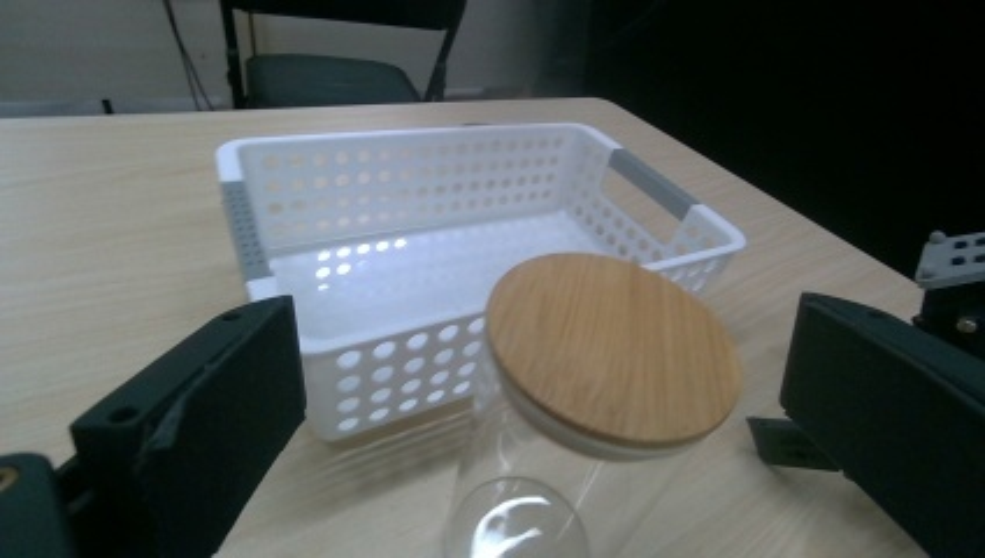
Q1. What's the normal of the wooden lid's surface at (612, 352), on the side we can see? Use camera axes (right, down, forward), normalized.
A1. (0.16, -0.77, -0.61)

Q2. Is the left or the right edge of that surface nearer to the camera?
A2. left

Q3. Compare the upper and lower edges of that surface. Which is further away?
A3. upper

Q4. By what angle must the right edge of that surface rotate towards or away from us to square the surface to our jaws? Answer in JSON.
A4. {"turn": "towards", "degrees": 9}

